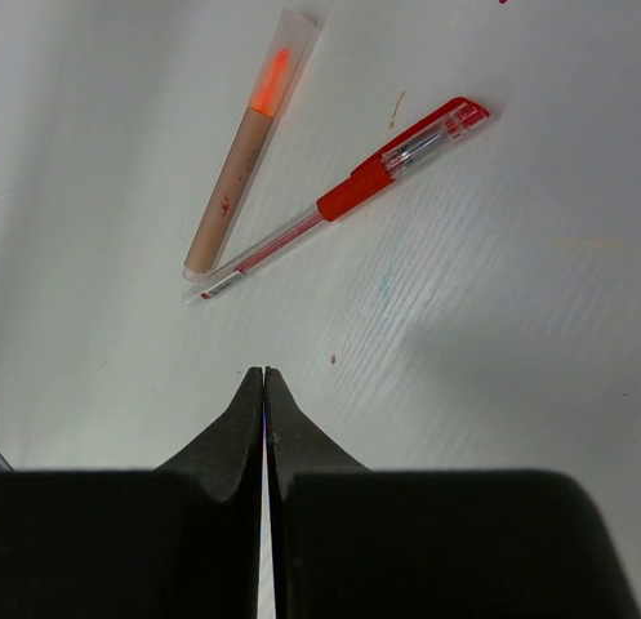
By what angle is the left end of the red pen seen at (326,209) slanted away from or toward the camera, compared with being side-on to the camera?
27° away
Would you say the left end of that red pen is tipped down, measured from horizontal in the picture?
yes
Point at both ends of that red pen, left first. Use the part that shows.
(188,305) and (482,101)
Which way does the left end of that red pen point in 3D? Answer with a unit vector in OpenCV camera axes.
(-0.76, 0.42, 0.50)
